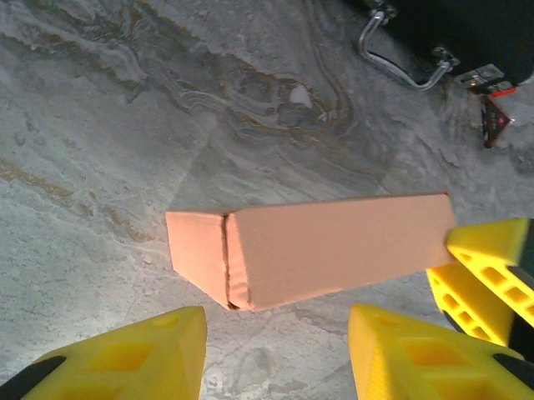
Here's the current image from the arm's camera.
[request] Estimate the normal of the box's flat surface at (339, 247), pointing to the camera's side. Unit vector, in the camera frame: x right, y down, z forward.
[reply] x=0.49, y=-0.13, z=-0.86
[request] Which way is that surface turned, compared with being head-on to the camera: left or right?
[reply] right
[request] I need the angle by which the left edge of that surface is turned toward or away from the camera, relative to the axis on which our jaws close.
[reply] toward the camera by 31 degrees
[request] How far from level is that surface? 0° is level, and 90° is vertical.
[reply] 7 degrees
